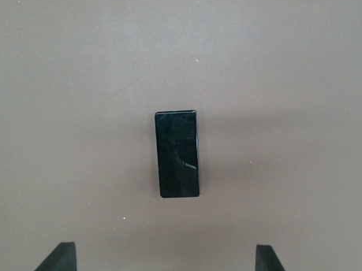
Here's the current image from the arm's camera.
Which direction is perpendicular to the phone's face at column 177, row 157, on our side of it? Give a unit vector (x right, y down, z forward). (-0.03, 0.19, -0.98)
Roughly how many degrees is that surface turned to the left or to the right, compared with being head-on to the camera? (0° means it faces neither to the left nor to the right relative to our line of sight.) 2 degrees left.
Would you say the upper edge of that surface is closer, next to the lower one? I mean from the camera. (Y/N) Y
